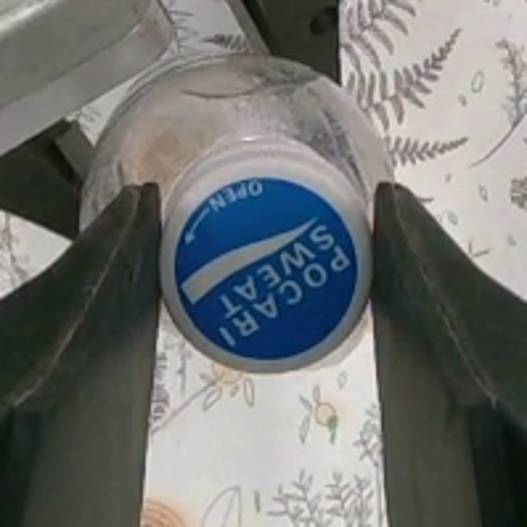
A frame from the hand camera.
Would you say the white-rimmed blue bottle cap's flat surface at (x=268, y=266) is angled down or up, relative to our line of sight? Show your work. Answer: Normal (right, down, forward): [0.05, 0.29, -0.96]
Result: down
